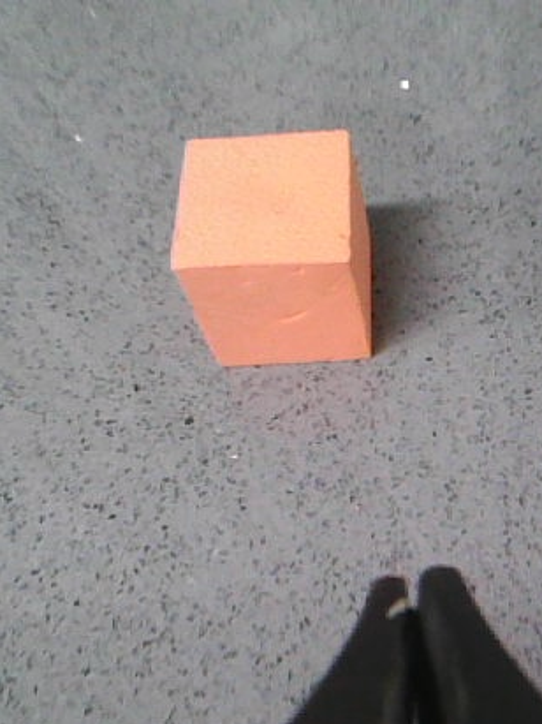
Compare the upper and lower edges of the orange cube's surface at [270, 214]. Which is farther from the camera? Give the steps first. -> Normal (right, down, forward): [-0.18, -0.53, -0.83]
Result: the upper edge
